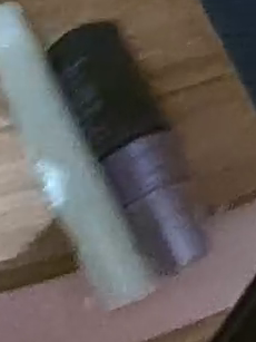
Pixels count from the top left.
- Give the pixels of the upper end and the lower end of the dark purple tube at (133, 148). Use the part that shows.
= (81, 25) and (183, 268)
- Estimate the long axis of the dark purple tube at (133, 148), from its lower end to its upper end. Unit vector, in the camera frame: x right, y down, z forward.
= [-0.37, -0.90, 0.21]
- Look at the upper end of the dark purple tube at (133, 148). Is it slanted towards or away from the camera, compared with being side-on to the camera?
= away from the camera
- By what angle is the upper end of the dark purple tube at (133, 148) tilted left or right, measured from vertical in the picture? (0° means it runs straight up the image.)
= left by 23°
